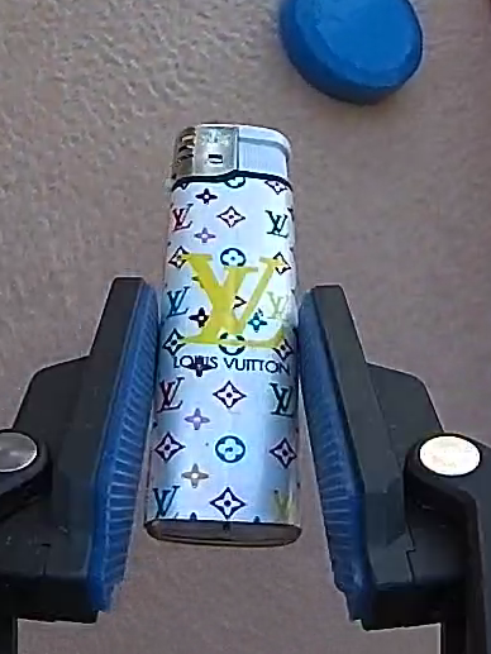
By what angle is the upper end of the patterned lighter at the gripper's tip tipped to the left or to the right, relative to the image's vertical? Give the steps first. Ends: upper <240, 123>; lower <215, 544>
Result: To the right by 3 degrees
